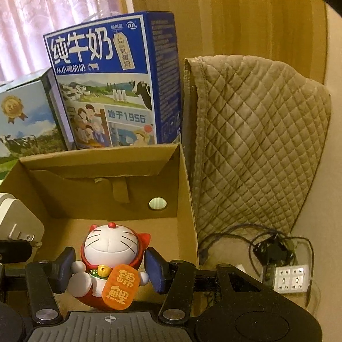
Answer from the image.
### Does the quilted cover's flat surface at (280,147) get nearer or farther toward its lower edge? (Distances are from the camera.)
Farther

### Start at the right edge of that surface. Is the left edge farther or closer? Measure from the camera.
Closer

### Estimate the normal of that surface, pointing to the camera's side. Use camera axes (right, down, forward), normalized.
[0.16, 0.49, -0.86]

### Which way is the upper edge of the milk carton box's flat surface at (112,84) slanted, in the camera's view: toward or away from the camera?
Toward

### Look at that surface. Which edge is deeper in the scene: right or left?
The left edge

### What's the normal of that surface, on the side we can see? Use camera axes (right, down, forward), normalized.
[-0.43, 0.56, -0.71]

